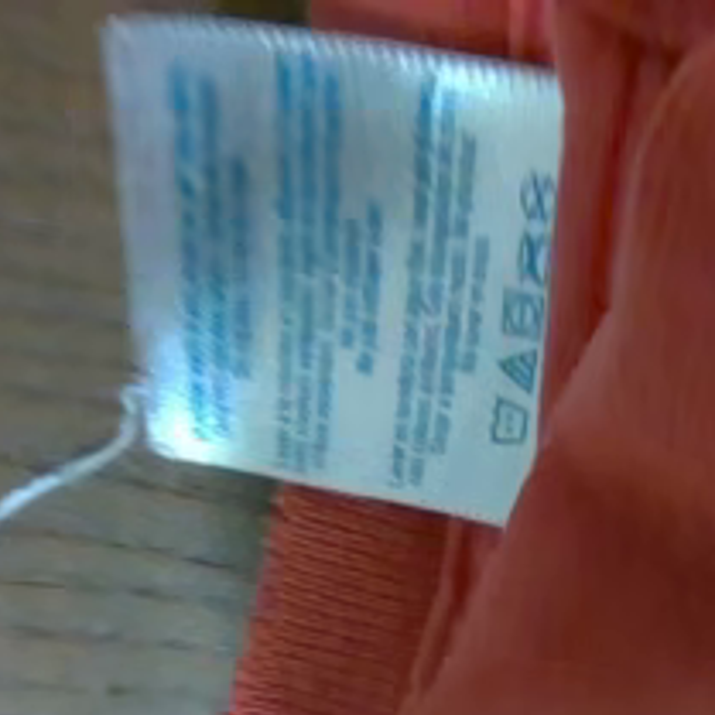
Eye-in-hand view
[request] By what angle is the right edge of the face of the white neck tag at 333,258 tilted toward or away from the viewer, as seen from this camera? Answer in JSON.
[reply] {"direction": "toward", "degrees": 15}
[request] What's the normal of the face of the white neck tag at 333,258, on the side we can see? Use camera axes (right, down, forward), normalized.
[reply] x=-0.25, y=0.12, z=-0.96
